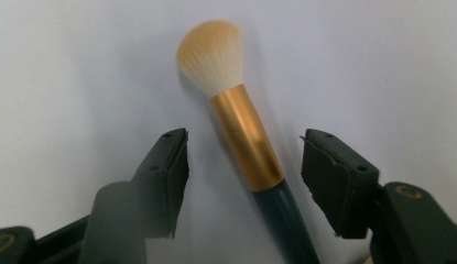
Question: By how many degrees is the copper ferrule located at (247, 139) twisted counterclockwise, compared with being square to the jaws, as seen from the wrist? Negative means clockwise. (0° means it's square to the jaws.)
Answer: 27

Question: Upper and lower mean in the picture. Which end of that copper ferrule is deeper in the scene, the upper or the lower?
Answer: lower

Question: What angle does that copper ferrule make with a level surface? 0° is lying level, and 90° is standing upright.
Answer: 5°

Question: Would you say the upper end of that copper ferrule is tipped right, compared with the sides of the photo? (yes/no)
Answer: no

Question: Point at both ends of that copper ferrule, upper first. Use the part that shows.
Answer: (224, 91) and (271, 187)

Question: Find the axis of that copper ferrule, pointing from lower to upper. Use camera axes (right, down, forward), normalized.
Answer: [-0.44, -0.89, -0.14]

